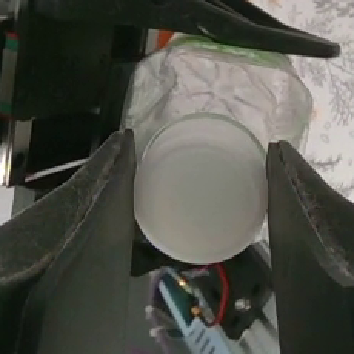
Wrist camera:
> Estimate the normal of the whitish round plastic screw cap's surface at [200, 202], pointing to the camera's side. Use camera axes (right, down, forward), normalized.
[-0.02, 0.29, -0.96]
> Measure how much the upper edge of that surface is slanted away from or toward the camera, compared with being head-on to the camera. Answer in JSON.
{"direction": "toward", "degrees": 19}
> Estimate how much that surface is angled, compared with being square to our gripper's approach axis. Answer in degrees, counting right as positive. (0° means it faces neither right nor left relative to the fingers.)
3
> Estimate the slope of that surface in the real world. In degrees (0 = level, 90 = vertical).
60 degrees
